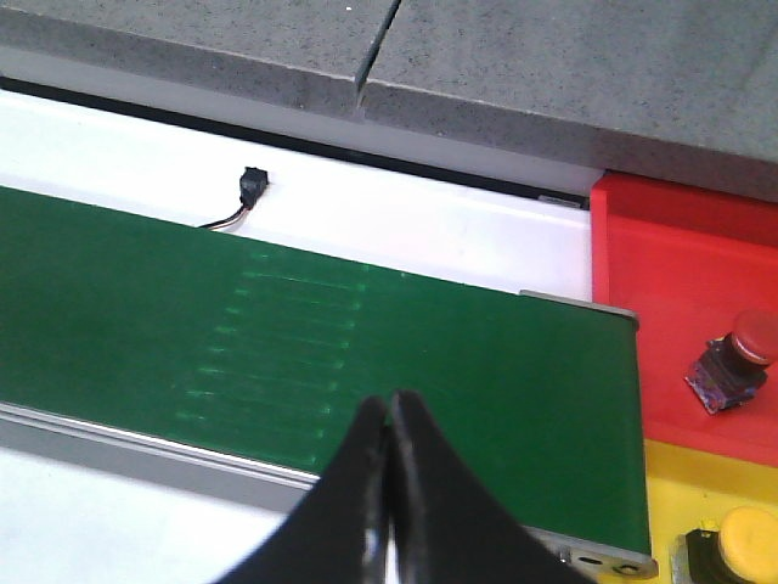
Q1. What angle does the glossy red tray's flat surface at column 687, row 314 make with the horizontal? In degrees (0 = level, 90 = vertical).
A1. 5°

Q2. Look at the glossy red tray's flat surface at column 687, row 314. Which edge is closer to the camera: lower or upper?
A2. lower

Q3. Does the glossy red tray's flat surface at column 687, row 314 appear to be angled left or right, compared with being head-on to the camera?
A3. right

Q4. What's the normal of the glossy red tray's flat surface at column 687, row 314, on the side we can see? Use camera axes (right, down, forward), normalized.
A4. x=0.09, y=-0.61, z=-0.79

